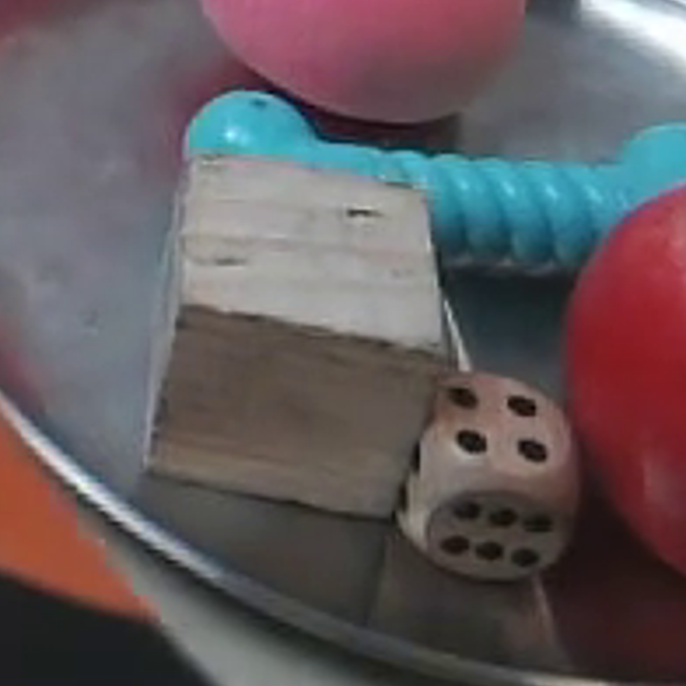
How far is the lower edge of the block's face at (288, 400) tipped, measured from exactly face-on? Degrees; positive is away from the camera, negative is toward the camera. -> 44
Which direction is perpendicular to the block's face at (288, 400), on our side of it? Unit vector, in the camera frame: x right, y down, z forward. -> (-0.02, 0.67, -0.75)
